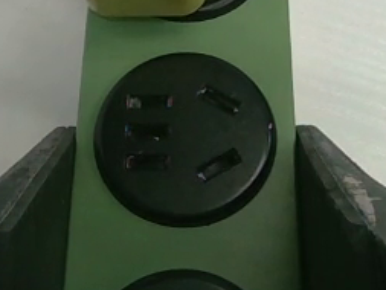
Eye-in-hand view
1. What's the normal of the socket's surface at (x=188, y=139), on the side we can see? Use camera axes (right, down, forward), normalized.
(-0.03, -0.33, -0.94)
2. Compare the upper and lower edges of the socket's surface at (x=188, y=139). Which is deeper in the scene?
The upper edge.
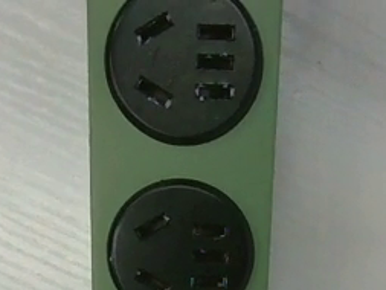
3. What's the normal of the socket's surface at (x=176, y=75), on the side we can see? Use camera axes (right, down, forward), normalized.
(0.01, -0.04, -1.00)
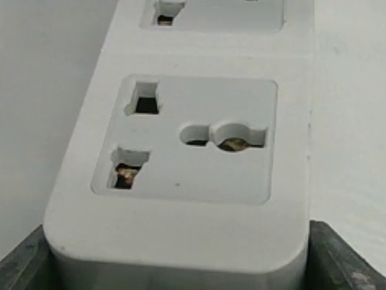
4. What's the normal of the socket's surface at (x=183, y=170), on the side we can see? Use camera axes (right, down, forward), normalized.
(-0.07, -0.66, -0.75)
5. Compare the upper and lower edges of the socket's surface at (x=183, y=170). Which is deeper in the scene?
The upper edge.
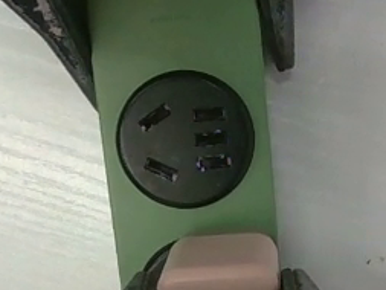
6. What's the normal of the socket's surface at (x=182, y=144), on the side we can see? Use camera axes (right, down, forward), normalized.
(-0.06, 0.09, -0.99)
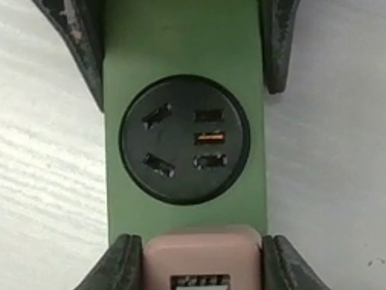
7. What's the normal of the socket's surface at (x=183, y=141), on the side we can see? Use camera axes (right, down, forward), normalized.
(-0.10, -0.01, -0.99)
